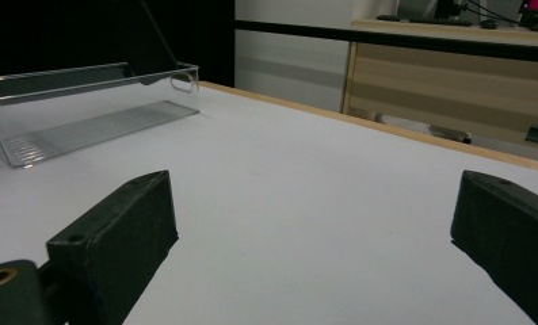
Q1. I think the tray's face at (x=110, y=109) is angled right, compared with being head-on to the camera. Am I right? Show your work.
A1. Normal (right, down, forward): x=0.78, y=0.42, z=-0.47
Result: Yes.

